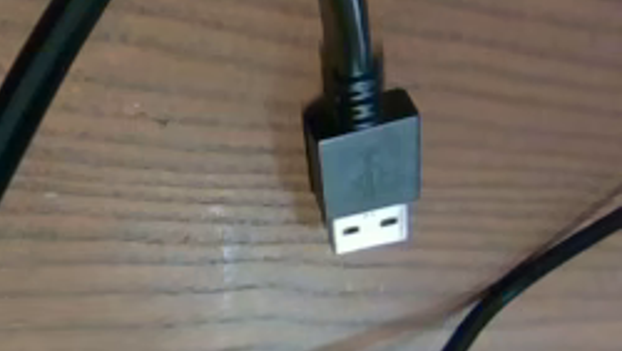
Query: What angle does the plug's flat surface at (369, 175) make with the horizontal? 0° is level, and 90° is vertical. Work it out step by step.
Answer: Normal (right, down, forward): (0.47, 0.67, -0.58)
Up: (0.71, 0.49, -0.51)
Result: 18°
